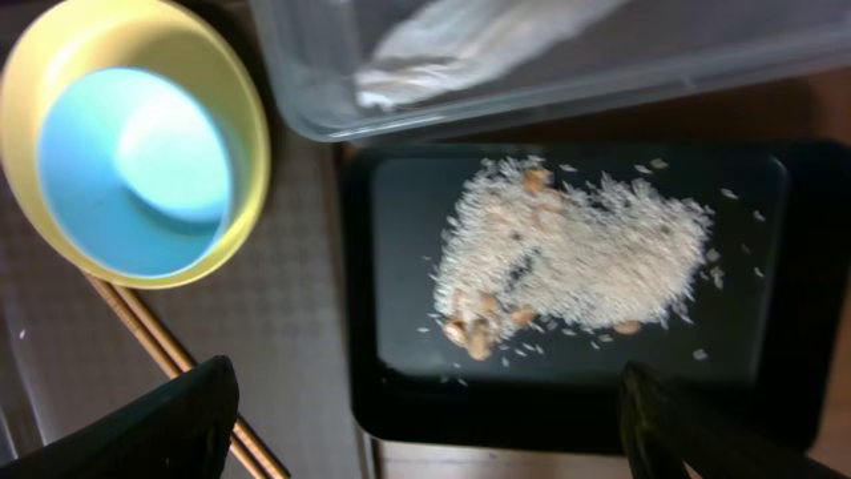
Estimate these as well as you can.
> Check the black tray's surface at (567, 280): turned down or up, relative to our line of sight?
Down
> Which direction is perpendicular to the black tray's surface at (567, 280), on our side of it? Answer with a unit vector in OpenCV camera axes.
(-0.11, 0.23, -0.97)
